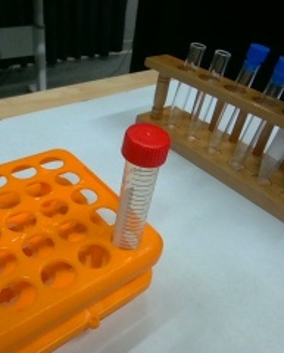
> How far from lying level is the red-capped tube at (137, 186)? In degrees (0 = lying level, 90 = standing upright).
89 deg
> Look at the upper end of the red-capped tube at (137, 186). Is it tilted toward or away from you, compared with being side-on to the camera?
Toward
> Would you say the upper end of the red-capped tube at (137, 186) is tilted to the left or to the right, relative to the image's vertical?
Right
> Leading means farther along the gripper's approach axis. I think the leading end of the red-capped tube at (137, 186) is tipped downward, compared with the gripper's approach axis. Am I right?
Yes
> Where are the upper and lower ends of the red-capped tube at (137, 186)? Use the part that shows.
(151, 123) and (124, 249)
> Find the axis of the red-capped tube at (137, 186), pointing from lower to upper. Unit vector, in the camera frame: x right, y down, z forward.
(0.17, -0.78, -0.60)
